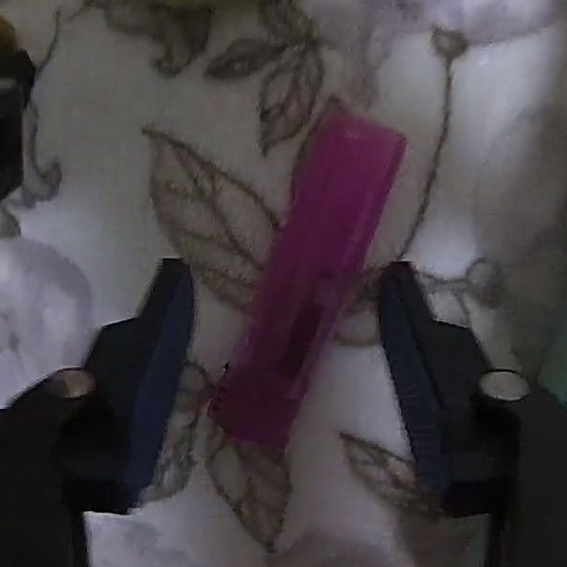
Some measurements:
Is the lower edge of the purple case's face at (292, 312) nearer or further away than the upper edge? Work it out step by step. Normal (right, down, forward): [-0.12, 0.09, -0.99]
Result: Further away.
